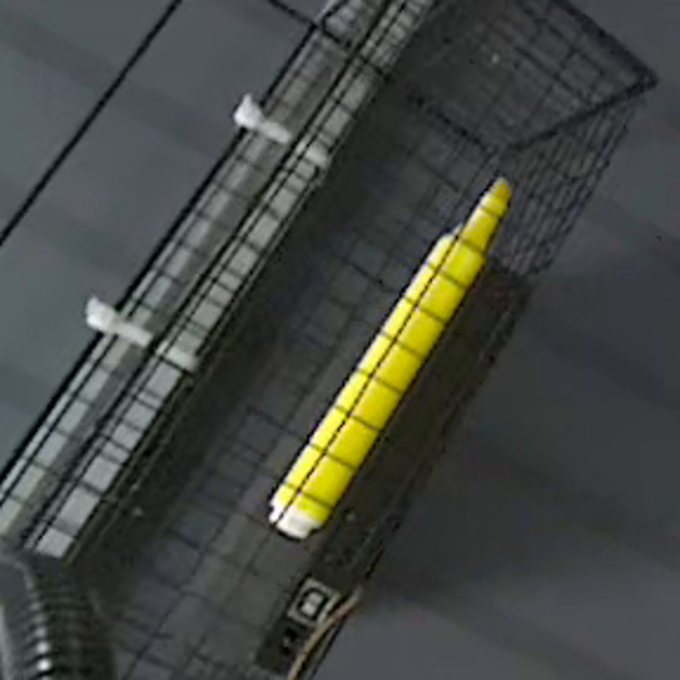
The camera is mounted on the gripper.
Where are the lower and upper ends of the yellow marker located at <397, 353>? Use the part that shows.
<283, 533> and <506, 183>
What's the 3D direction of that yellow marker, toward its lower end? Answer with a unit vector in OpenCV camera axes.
[-0.52, 0.83, -0.19]
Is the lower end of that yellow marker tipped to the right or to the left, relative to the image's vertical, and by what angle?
33 deg left
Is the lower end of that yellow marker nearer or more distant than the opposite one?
nearer
